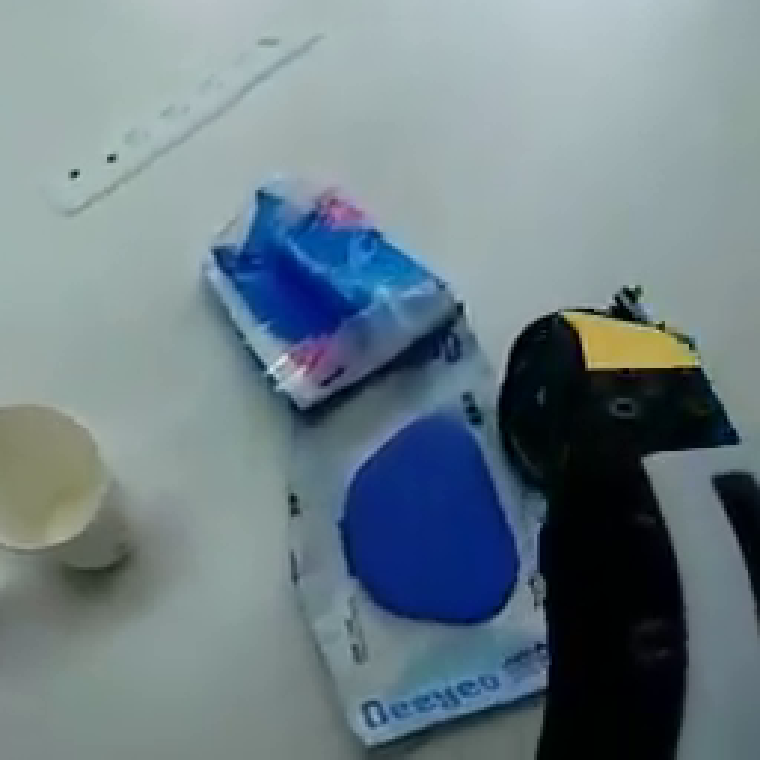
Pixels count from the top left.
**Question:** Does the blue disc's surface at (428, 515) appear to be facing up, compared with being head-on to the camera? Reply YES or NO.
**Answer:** YES

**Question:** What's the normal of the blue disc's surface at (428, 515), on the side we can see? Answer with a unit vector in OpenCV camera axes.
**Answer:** [0.03, -0.46, -0.89]

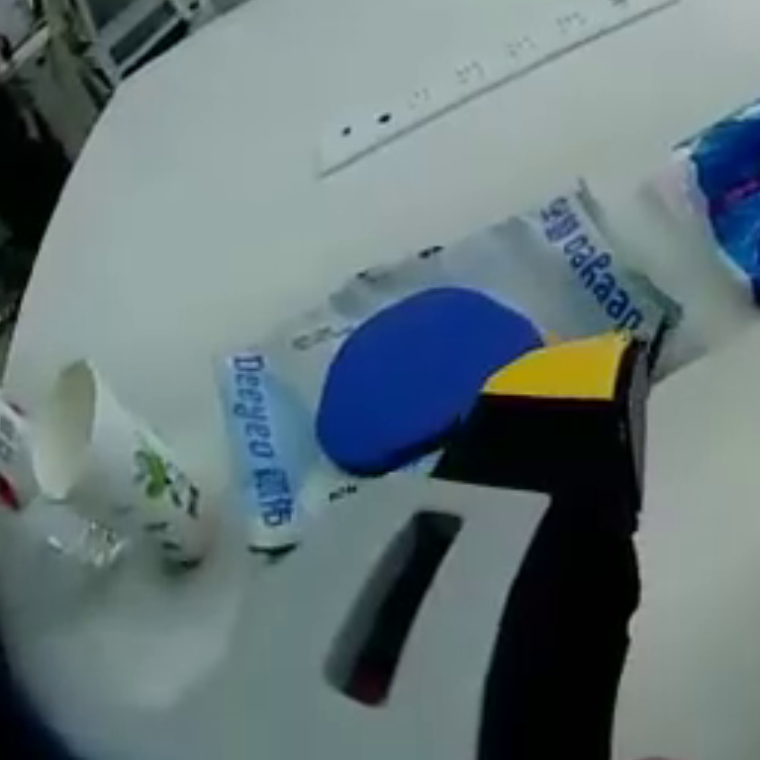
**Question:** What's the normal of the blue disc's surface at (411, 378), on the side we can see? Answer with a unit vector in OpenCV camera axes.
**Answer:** [-0.51, -0.45, -0.73]

